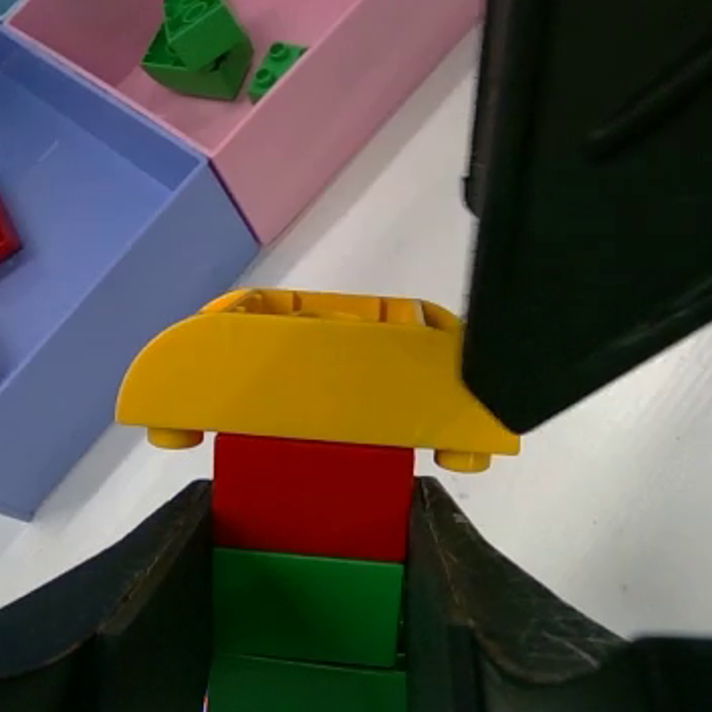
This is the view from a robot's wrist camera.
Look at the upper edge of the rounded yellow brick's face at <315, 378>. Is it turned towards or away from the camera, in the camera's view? towards the camera
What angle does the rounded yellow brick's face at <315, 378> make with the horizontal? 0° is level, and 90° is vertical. 34 deg
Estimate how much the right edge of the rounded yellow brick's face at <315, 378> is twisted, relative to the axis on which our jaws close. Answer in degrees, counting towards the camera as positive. 4
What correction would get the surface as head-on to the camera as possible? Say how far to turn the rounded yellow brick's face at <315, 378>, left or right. turn it 6 deg right
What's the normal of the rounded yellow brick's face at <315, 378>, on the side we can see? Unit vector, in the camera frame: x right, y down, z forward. x=-0.05, y=0.18, z=-0.98
